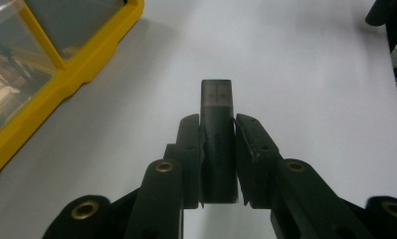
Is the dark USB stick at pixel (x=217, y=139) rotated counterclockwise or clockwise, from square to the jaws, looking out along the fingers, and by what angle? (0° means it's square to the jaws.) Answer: 0 degrees
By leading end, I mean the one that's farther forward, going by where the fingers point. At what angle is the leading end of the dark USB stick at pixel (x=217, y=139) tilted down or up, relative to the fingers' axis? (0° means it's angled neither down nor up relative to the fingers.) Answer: up by 54 degrees
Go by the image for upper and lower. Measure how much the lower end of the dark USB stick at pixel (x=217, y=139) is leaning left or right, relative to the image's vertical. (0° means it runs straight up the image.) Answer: right by 2 degrees
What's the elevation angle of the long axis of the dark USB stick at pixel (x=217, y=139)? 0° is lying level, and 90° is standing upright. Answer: 13 degrees
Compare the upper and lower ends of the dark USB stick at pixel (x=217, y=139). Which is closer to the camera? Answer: the lower end
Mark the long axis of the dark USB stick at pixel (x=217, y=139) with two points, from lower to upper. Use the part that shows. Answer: (x=219, y=202) and (x=216, y=79)
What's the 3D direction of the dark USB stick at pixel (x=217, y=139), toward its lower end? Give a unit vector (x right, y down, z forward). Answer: [0.00, 0.95, -0.32]
